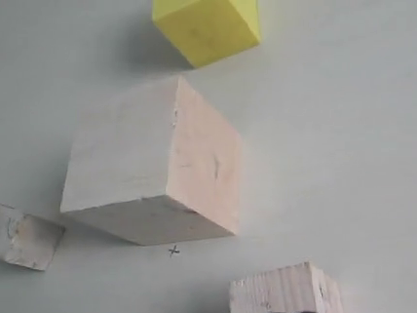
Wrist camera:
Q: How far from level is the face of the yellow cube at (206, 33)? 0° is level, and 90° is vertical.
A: 90°
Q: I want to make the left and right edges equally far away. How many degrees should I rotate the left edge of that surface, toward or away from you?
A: turn it 1° toward me
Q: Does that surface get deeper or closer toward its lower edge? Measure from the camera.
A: deeper
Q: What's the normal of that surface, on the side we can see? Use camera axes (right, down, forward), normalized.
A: (0.01, 0.87, -0.50)
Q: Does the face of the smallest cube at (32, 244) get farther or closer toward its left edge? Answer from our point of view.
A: closer
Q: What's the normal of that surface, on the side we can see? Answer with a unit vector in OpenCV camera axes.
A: (0.75, 0.16, -0.64)
